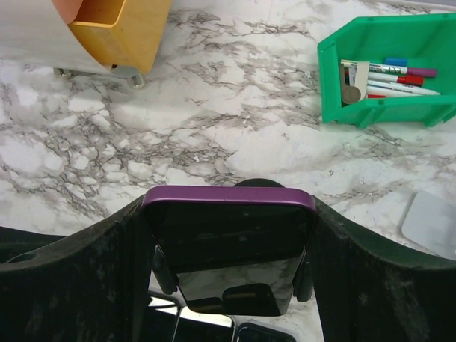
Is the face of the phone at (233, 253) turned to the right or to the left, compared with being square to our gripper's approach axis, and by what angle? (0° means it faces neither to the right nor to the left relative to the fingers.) 1 degree left.
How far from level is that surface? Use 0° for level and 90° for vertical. 60 degrees.
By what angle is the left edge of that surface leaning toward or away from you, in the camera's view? 3 degrees away.
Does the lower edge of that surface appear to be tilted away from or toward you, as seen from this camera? Away.
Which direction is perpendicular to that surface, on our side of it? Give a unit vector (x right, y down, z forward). (-0.04, 0.73, -0.69)
